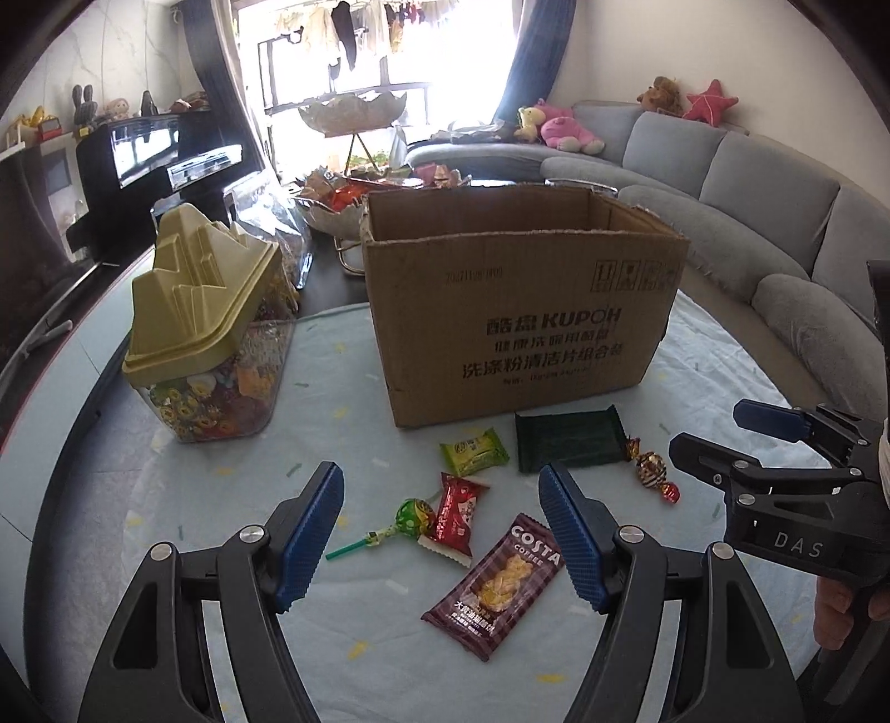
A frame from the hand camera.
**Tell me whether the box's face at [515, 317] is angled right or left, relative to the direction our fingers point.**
Right.

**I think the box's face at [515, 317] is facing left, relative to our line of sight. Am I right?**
No.

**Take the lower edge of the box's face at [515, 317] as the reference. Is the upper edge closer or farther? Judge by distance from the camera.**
Closer.

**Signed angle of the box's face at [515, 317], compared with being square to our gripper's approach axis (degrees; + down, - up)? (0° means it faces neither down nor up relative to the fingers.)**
28

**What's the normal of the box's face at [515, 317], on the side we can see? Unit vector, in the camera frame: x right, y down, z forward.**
(0.18, 0.64, -0.75)

